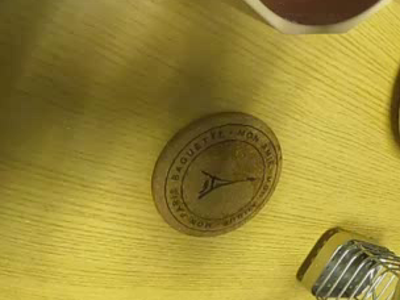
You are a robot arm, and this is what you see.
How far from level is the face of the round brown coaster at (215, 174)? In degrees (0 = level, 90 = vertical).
0°
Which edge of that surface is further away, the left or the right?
right
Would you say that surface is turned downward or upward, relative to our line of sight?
down
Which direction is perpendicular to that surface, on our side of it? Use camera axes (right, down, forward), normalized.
(0.41, 0.42, -0.81)
